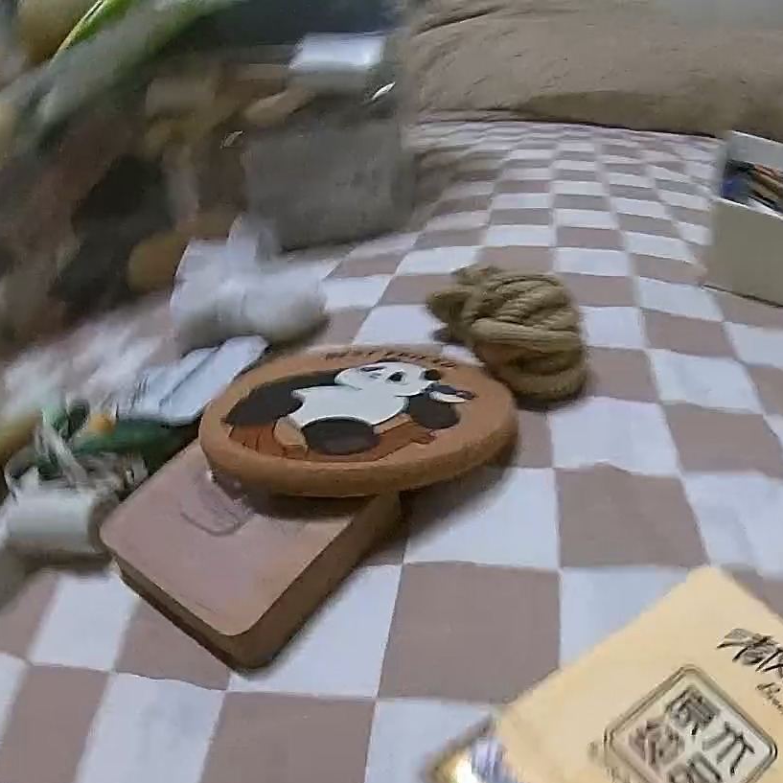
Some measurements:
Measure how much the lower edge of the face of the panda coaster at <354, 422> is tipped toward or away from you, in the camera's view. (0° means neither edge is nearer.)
Toward by 62°.

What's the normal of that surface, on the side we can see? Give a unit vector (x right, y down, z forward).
(0.03, -0.91, -0.42)

